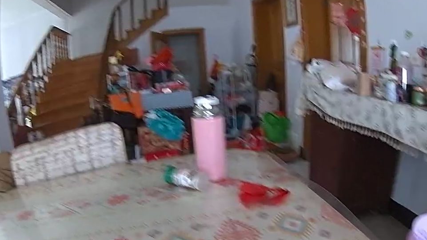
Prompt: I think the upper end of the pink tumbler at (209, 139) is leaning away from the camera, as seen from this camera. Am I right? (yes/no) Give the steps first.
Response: Ends: upper (206, 96); lower (212, 181)
Axis, lower to upper (right, down, forward): x=-0.06, y=-0.99, z=-0.10
Result: no

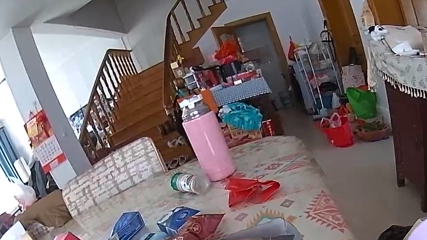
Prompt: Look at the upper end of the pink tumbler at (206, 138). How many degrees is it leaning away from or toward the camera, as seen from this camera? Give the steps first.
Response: Ends: upper (190, 97); lower (223, 178)
Axis, lower to upper (right, down, forward): x=-0.36, y=-0.93, z=-0.09
Result: 9° toward

